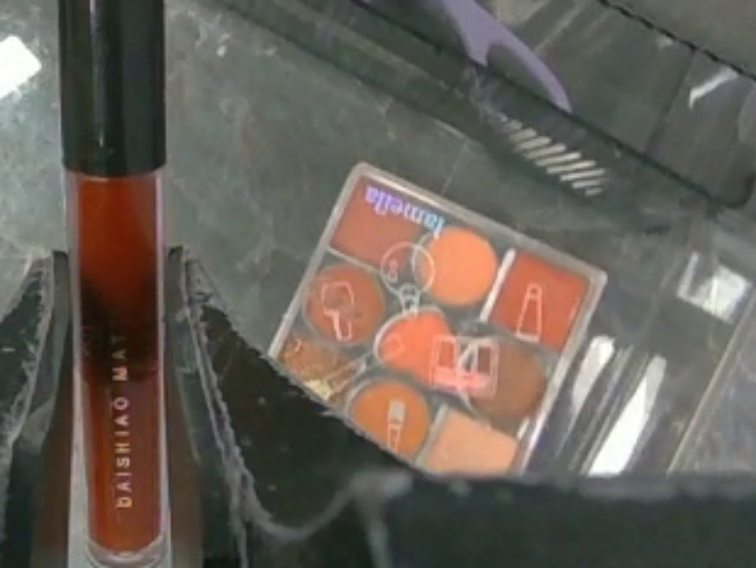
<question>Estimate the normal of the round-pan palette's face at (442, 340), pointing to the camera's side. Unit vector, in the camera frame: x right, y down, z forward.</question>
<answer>[0.16, -0.03, -0.99]</answer>
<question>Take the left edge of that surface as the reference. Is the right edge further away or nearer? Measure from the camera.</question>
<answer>further away</answer>
